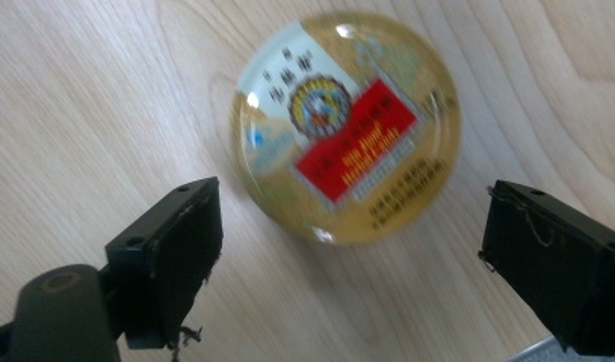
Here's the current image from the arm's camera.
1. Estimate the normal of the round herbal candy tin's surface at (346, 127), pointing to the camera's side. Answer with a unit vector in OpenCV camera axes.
[0.03, 0.24, -0.97]
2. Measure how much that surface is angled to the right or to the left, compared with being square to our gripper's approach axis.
4 degrees to the right
